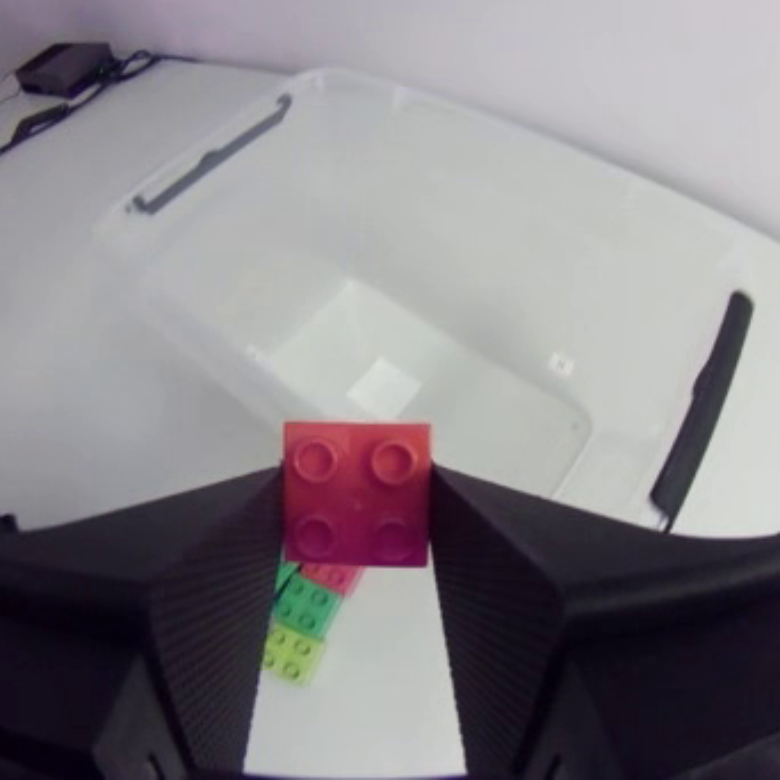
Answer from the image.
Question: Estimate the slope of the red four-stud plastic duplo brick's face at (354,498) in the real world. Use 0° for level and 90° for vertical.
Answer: 26 deg.

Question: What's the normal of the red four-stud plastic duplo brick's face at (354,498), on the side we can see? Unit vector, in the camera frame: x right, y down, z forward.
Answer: (0.01, -0.04, -1.00)

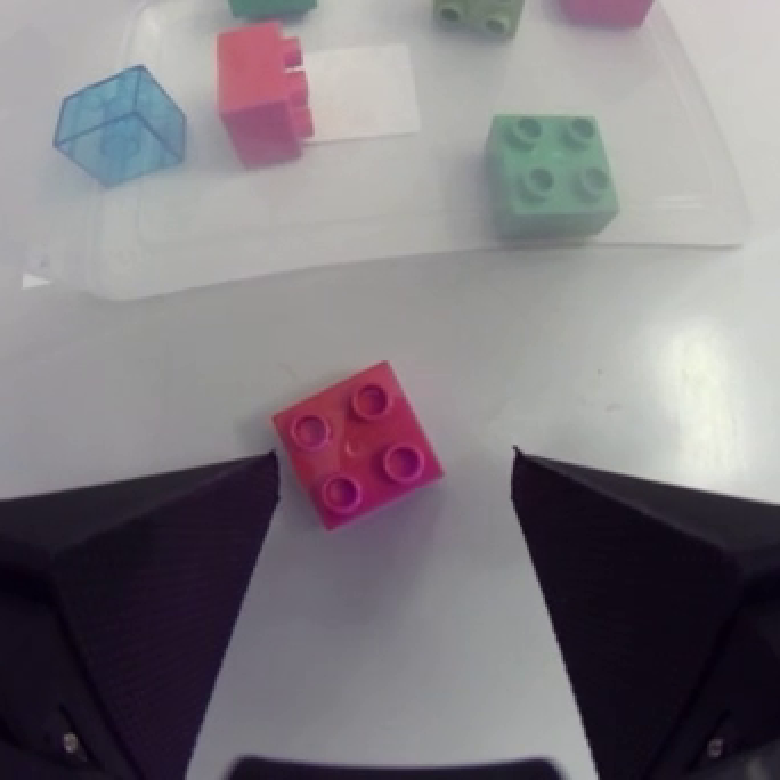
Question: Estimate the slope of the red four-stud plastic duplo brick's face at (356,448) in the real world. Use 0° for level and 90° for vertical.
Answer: 3 deg.

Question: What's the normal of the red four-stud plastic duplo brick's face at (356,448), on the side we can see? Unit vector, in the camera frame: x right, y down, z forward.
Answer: (-0.05, -0.12, -0.99)

